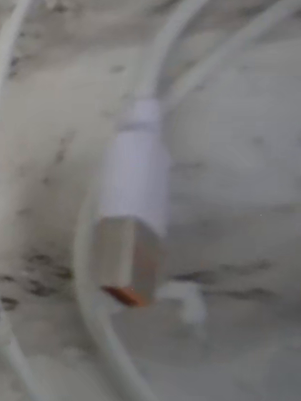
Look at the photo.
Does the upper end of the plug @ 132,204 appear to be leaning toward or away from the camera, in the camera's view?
Away

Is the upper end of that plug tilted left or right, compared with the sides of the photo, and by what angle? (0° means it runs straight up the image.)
Right by 6 degrees

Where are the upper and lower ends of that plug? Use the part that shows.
143,98 and 121,305

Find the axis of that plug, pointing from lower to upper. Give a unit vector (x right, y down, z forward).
[0.04, -0.90, 0.43]

